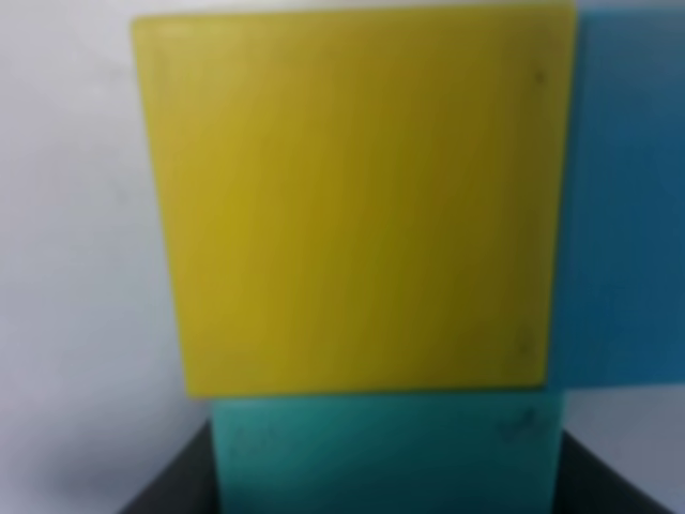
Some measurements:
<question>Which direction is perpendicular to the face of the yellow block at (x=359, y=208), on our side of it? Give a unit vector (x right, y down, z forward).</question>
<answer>x=0.04, y=0.33, z=-0.94</answer>
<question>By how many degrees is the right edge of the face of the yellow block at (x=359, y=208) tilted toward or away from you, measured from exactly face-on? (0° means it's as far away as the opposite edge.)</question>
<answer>4° away</answer>
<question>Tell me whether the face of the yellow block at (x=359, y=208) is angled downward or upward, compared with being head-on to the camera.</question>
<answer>Down</answer>
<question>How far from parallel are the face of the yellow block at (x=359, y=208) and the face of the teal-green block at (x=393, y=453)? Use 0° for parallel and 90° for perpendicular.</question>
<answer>1°</answer>
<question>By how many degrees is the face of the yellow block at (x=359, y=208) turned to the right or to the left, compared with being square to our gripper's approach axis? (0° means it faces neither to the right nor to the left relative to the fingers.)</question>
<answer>2° right</answer>
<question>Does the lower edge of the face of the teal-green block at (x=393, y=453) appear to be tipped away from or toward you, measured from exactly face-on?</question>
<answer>Away</answer>
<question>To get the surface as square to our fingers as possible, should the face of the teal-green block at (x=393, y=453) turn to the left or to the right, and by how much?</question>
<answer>Turn it 1° left</answer>
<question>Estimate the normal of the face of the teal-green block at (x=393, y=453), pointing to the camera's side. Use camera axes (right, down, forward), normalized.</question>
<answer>x=0.02, y=0.33, z=-0.94</answer>
